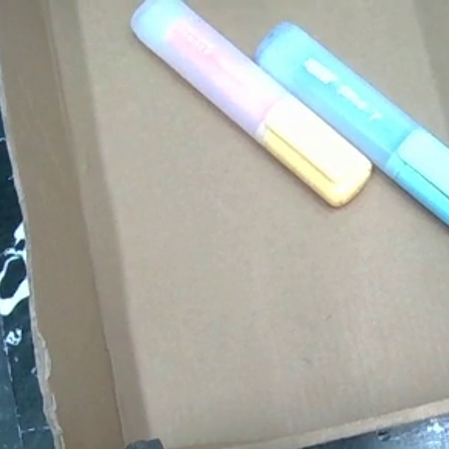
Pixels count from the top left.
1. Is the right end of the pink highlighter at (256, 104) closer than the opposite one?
Yep
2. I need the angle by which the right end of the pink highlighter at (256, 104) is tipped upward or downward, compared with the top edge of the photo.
Down by 39°
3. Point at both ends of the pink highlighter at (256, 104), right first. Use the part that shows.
(360, 189) and (138, 7)
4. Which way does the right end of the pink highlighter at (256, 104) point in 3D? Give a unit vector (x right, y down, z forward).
(0.71, 0.60, -0.36)
